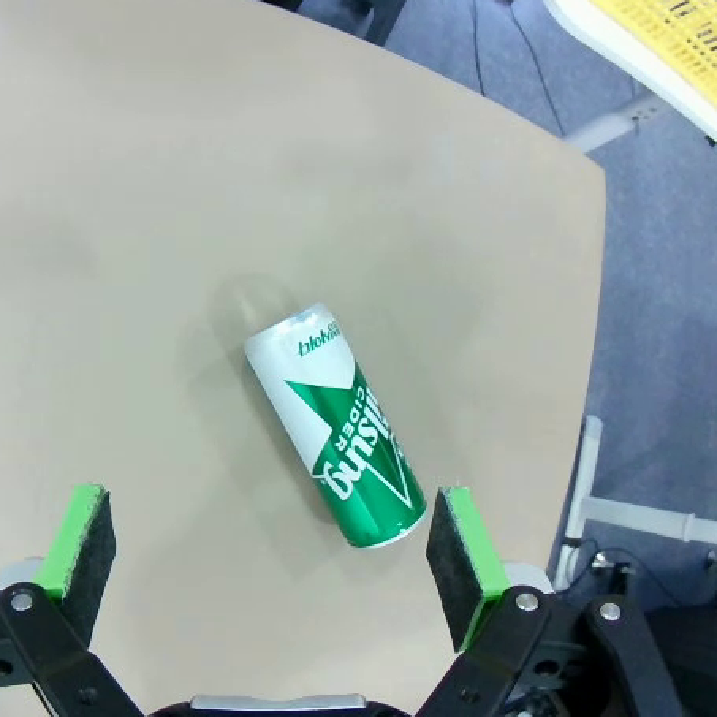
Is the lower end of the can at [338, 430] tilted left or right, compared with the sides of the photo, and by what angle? Right by 28 degrees
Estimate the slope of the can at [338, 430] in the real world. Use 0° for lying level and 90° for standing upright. 1 degree
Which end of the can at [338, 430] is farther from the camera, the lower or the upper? Lower
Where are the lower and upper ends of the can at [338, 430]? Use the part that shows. [395, 540] and [280, 321]
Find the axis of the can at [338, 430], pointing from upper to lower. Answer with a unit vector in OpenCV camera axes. (0.46, 0.88, 0.11)
